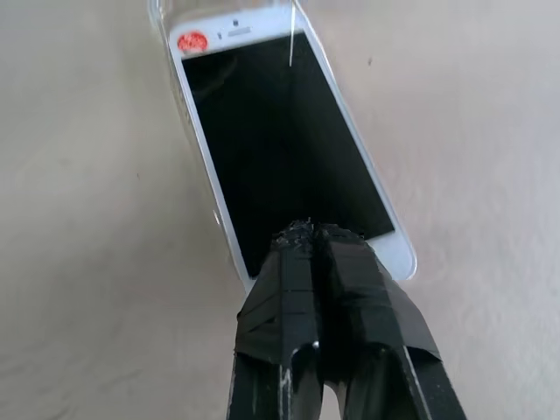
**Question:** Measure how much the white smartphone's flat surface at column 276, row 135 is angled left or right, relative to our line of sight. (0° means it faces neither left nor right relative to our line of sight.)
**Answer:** Right by 4°

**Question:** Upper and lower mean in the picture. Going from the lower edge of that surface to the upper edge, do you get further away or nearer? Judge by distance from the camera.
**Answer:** Further away

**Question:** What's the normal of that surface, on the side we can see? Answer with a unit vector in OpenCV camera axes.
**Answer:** [0.08, -0.26, -0.96]

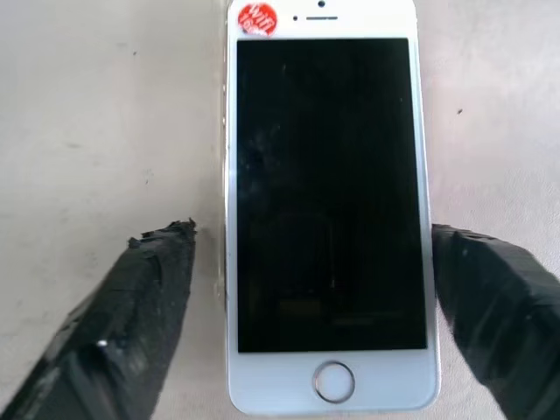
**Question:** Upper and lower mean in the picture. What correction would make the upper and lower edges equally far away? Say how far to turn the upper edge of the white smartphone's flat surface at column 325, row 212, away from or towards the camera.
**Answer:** Turn it towards the camera by 7°

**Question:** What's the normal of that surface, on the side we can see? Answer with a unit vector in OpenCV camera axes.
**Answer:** [0.02, -0.12, -0.99]

